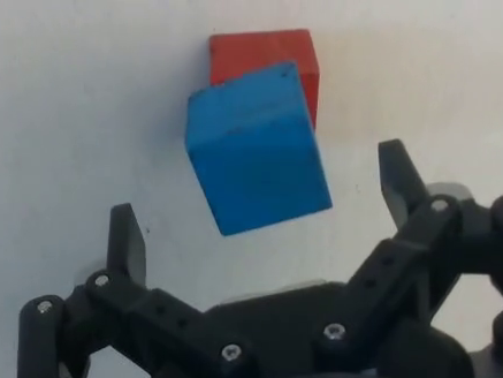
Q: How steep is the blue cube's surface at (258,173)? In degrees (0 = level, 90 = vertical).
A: 3 degrees
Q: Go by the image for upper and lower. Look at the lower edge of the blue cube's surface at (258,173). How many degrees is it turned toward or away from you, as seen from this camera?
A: 33 degrees away
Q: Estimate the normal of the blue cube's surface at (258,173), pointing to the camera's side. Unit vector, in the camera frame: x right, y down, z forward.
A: x=0.01, y=0.56, z=-0.83
